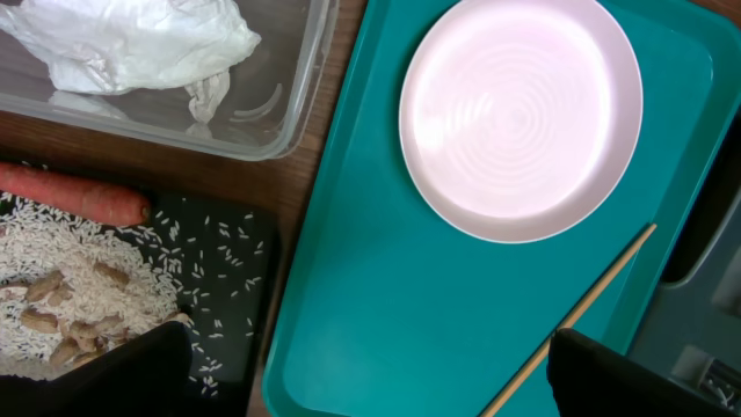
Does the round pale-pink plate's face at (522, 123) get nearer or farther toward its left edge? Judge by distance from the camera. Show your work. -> Normal (right, down, forward): (0.13, 0.21, -0.97)
Result: nearer
